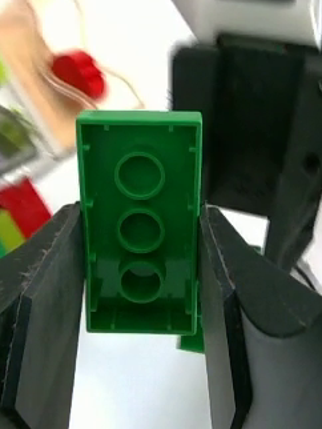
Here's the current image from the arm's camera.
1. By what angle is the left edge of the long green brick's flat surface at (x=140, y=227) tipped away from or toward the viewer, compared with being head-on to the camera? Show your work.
Normal (right, down, forward): [-0.05, 0.38, -0.92]
Result: away from the viewer by 6°
